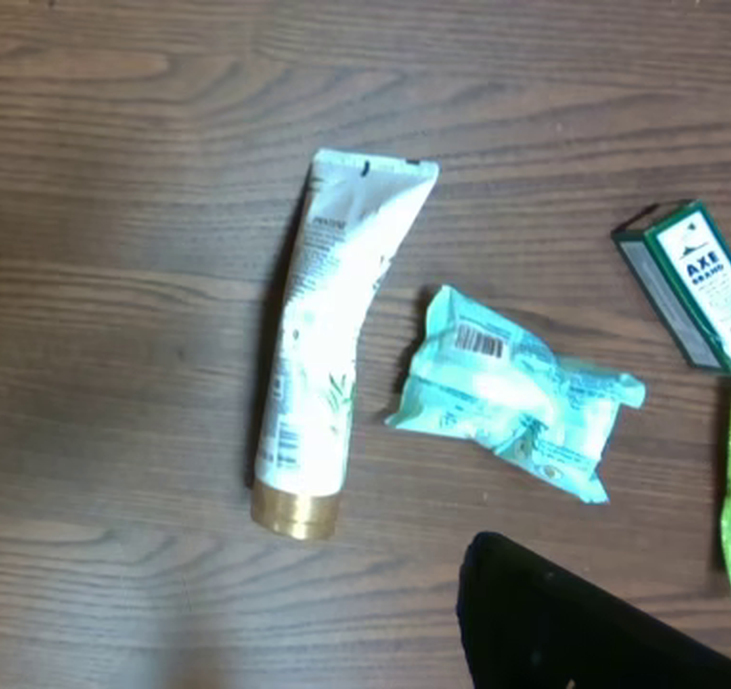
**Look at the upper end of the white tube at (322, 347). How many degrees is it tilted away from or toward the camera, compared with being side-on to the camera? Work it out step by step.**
Ends: upper (361, 153); lower (283, 533)
Axis, lower to upper (right, down, forward): (0.20, -0.98, -0.08)
Result: 6° toward.

